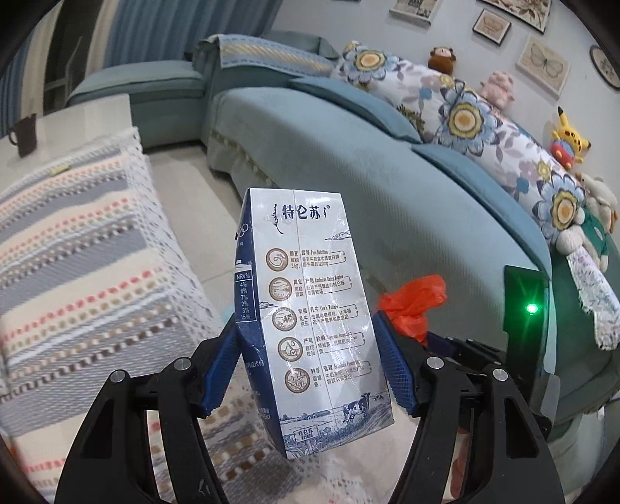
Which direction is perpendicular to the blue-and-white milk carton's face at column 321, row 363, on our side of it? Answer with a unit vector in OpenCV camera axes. (0.22, -0.44, -0.87)
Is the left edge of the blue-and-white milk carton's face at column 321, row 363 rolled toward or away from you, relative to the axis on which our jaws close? toward me
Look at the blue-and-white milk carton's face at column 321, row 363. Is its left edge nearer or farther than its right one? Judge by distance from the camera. nearer
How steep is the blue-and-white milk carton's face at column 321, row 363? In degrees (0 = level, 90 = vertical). 17 deg
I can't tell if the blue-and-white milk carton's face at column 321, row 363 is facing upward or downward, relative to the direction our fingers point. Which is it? upward
